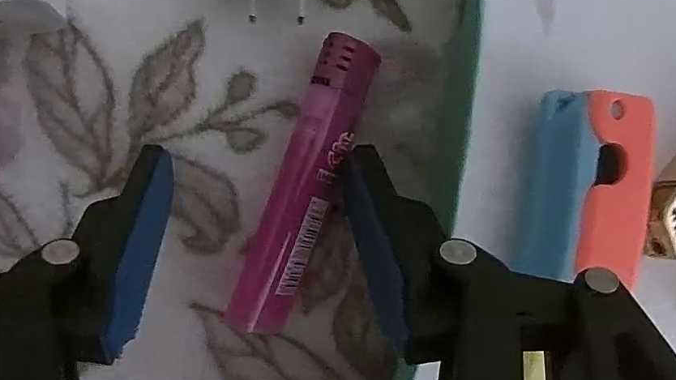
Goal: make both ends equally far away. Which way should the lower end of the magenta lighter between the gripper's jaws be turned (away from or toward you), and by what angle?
Turn it 1° toward me.
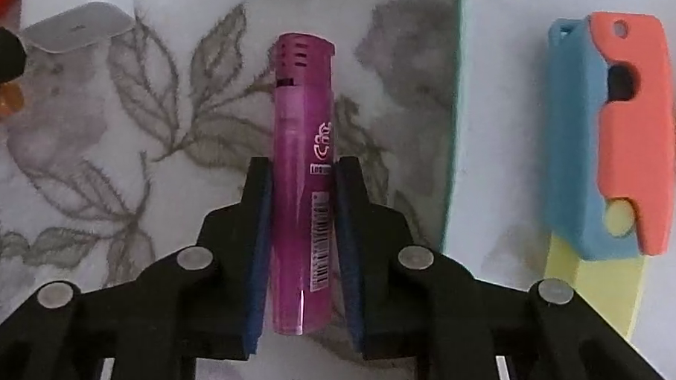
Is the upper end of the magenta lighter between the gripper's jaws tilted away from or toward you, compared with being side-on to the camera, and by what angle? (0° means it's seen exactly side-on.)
6° toward.
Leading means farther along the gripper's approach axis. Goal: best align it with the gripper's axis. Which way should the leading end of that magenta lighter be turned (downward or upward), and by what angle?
Turn it 63° down.
